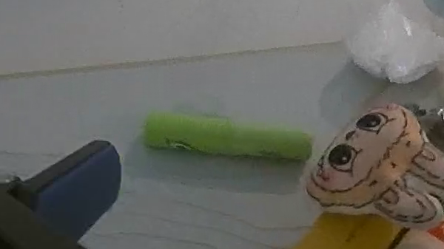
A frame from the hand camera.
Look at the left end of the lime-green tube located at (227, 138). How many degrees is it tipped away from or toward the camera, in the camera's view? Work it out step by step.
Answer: Ends: left (143, 127); right (312, 146)
Axis, right to left (right, down, forward): (-0.99, -0.11, 0.01)
Result: 0°
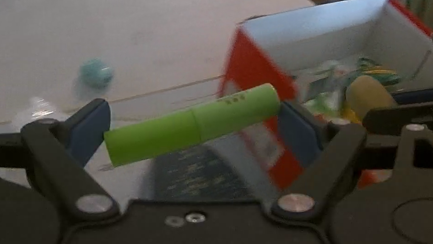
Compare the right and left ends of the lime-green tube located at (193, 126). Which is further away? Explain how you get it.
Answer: Ends: left (107, 150); right (278, 97)
Axis, right to left (right, down, forward): (-0.93, 0.31, -0.21)
Result: Right
